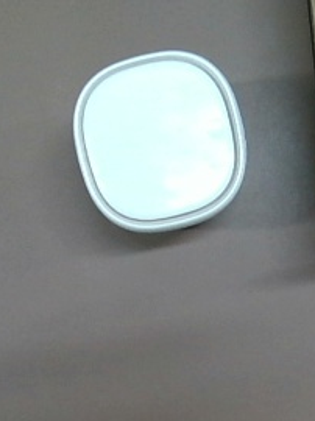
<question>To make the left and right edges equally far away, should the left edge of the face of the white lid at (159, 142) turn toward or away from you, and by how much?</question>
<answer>turn it toward me by 2 degrees</answer>
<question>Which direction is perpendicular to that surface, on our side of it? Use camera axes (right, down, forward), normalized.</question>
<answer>(-0.05, -0.05, -1.00)</answer>
